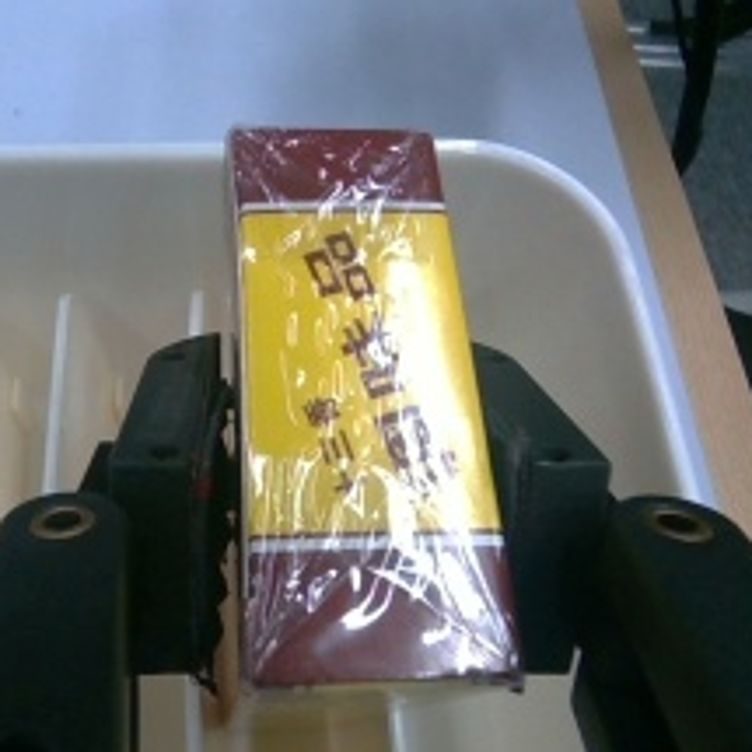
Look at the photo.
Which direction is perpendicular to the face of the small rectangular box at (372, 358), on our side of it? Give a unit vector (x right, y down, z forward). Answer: [0.24, -0.40, -0.88]
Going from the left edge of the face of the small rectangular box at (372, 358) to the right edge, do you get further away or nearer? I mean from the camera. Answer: further away
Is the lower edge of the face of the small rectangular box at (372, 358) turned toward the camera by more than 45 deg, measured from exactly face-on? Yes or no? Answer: no
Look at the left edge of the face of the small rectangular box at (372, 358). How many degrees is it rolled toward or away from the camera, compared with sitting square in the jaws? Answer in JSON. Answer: {"direction": "toward", "degrees": 6}
